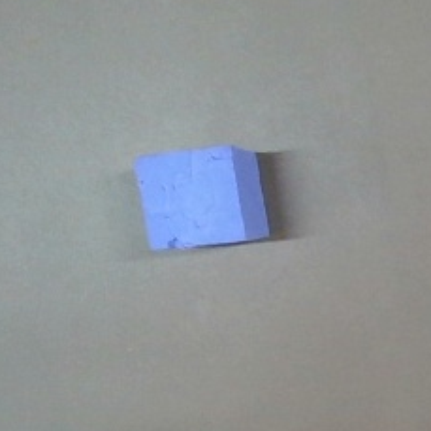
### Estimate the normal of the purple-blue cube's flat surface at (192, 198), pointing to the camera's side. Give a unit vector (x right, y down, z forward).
x=-0.29, y=0.04, z=-0.96

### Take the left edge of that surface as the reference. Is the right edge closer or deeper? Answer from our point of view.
closer

